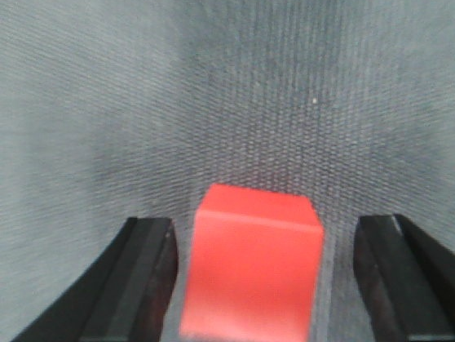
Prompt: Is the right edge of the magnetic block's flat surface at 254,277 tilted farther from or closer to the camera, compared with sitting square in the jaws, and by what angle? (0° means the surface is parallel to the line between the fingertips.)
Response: closer by 2°

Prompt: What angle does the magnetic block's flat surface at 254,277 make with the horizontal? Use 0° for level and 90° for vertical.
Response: 2°

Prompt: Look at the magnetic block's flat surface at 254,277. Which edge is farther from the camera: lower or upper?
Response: lower

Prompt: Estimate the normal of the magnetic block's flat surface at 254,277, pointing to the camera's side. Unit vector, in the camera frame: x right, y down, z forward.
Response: [-0.10, 0.17, -0.98]

